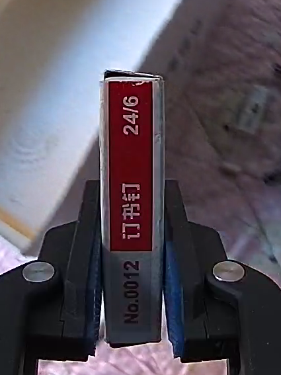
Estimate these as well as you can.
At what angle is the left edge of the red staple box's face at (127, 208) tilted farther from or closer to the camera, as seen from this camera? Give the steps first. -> Normal (right, down, forward): [0.11, 0.23, -0.97]
Result: 5 deg closer.
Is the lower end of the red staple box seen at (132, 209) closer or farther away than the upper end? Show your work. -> Ends: lower (131, 347); upper (133, 70)
Axis, upper to lower (right, down, forward): [-0.01, 0.97, 0.23]
Result: Farther away.
